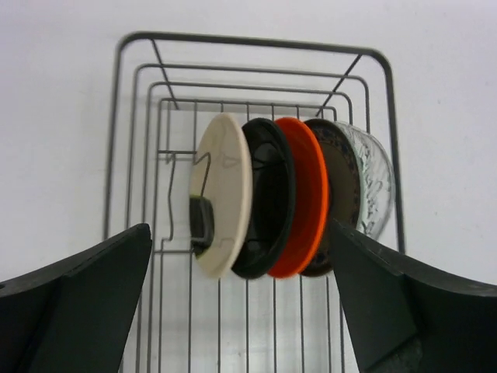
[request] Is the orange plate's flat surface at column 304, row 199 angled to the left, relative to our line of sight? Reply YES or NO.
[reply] YES
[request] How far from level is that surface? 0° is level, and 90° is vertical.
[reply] 70°.
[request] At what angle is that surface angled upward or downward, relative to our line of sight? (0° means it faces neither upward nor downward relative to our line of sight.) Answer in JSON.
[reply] {"direction": "up", "degrees": 3}
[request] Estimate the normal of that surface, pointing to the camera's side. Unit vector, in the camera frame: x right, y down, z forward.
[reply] [-0.90, -0.06, -0.44]
